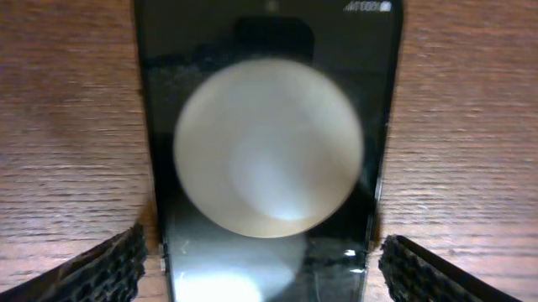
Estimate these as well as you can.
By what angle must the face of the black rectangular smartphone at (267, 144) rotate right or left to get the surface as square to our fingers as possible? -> turn it left by 3 degrees
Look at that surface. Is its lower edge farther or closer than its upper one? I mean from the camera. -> farther
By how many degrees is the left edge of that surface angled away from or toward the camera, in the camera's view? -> toward the camera by 3 degrees
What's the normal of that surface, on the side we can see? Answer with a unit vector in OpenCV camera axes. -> (0.05, 0.28, -0.96)
